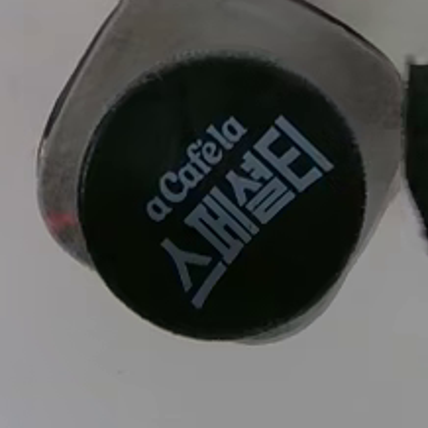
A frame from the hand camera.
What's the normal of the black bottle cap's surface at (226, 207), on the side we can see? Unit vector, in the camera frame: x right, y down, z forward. [-0.03, 0.20, -0.98]
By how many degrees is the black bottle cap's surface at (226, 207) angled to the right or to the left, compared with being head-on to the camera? To the left by 1°.
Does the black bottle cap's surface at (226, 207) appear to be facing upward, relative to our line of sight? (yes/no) No.
